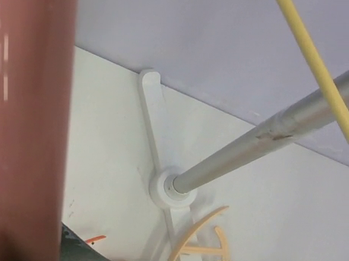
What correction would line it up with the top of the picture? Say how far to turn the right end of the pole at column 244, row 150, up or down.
Turn it 28° down
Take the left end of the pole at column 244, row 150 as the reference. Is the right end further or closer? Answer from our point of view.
Closer
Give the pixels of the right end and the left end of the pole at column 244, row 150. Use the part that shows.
column 332, row 103 and column 174, row 187
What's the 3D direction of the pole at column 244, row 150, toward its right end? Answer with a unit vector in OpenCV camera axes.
[0.31, -0.35, -0.88]
